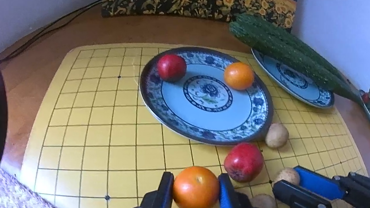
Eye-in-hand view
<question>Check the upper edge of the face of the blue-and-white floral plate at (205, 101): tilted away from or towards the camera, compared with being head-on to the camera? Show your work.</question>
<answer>Normal (right, down, forward): (0.16, -0.67, -0.73)
Result: Away.</answer>
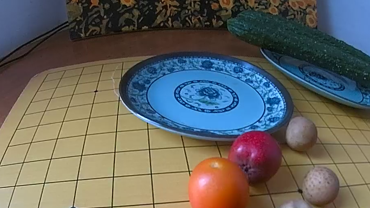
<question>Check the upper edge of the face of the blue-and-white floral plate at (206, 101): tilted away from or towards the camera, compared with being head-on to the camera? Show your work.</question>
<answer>Normal (right, down, forward): (0.04, -0.84, -0.55)
Result: Away.</answer>
